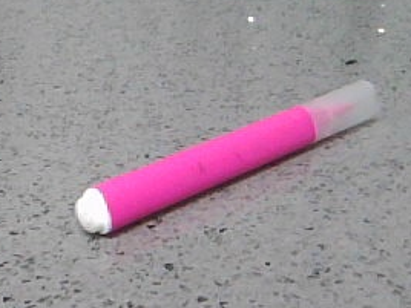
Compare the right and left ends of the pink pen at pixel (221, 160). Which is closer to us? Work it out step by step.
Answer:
Ends: left (78, 220); right (376, 94)
Axis, right to left (right, down, forward): (-0.73, 0.30, -0.61)
Result: left
